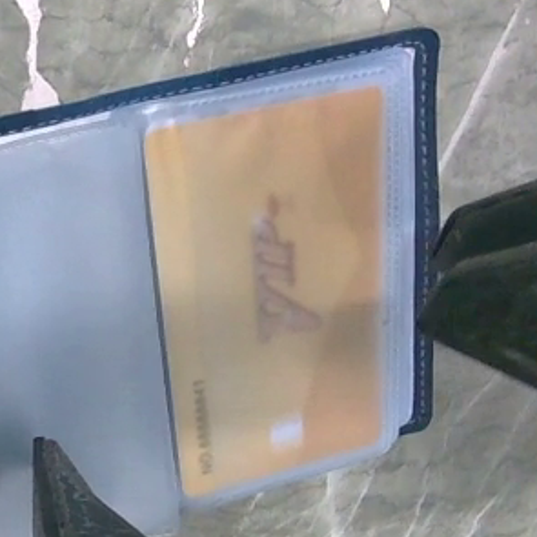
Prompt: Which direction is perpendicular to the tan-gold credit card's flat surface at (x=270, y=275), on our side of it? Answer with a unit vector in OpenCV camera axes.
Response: [0.58, 0.09, -0.81]

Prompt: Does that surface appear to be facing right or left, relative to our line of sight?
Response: Right

